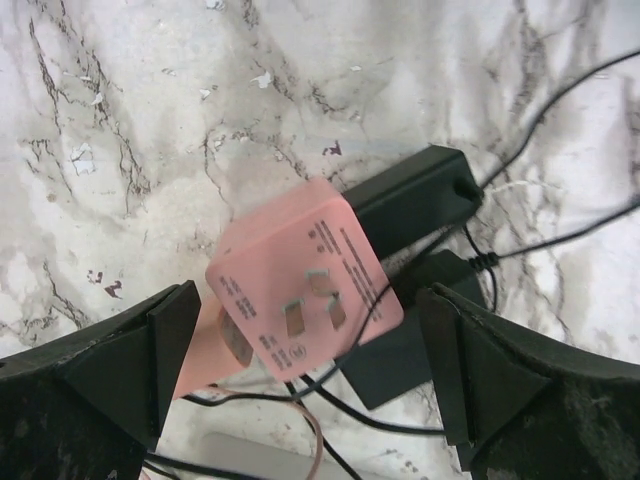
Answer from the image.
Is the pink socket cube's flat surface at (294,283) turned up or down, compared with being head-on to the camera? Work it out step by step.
Normal (right, down, forward): x=0.13, y=0.25, z=-0.96
Result: down
